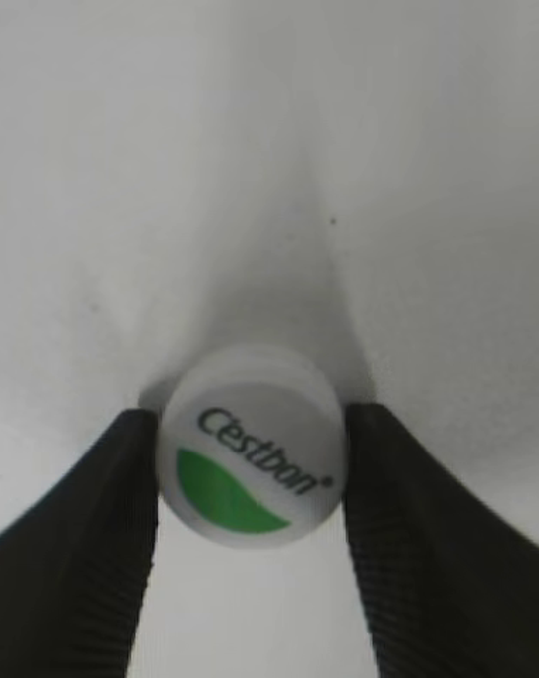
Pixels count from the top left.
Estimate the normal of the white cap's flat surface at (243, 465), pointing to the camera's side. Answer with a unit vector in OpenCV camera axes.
[-0.08, 0.30, -0.95]

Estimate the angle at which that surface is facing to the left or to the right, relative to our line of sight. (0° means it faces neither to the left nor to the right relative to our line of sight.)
7° left

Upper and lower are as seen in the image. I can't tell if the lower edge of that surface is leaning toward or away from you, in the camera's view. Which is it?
away

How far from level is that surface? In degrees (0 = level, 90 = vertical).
7°

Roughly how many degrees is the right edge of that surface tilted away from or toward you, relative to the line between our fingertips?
7° toward

